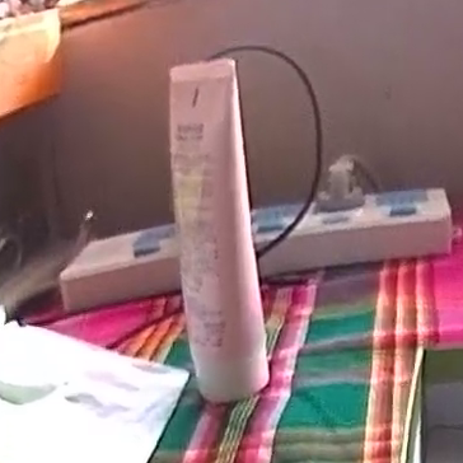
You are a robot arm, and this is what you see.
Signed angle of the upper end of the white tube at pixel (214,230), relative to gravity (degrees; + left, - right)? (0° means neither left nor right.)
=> -1
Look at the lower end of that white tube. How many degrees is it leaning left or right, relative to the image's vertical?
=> 6 degrees right
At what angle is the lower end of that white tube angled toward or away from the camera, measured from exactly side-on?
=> 12 degrees away
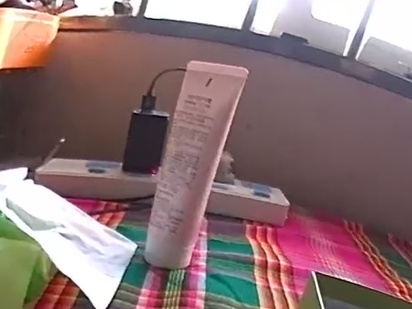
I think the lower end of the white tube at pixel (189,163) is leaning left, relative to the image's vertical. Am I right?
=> Yep
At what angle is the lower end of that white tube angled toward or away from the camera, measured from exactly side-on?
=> 6 degrees away
